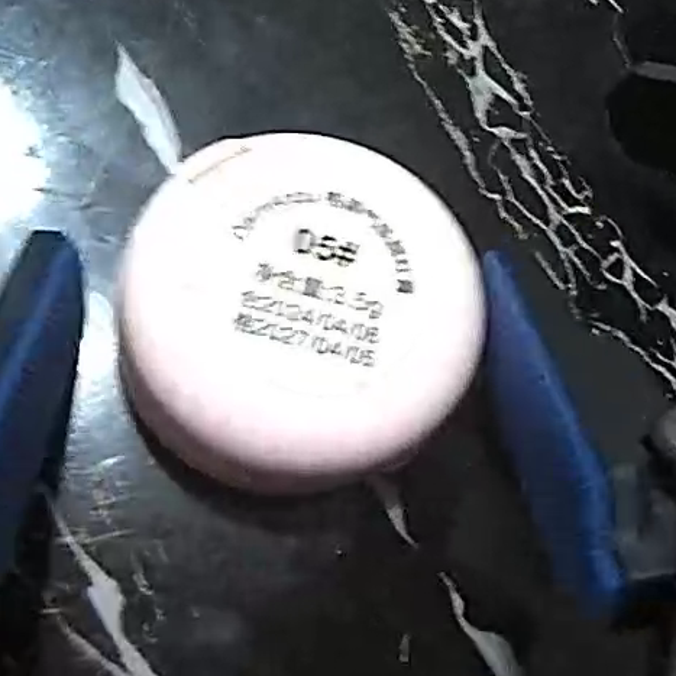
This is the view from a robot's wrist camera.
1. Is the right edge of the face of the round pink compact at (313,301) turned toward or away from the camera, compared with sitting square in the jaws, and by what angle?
away from the camera by 4°
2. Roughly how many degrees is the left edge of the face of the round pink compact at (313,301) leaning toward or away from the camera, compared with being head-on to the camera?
toward the camera by 8°
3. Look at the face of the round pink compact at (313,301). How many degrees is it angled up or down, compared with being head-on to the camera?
up by 23°
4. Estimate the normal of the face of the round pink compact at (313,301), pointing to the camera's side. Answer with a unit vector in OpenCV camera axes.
[0.15, -0.35, -0.93]
